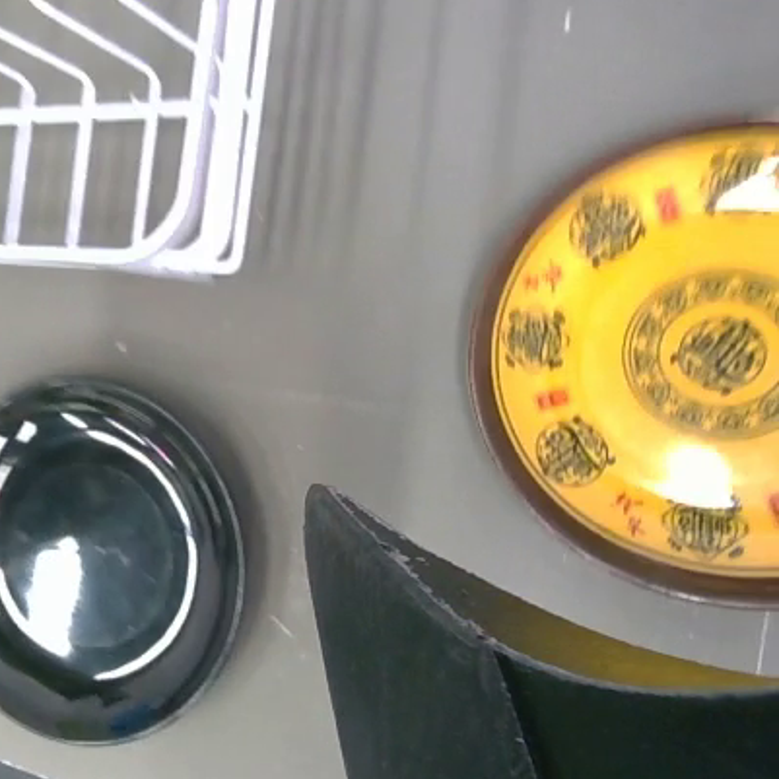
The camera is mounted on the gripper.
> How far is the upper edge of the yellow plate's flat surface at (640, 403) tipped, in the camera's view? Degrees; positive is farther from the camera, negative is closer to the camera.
3
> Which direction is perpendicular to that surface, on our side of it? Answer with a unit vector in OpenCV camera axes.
(-0.08, -0.06, -0.99)
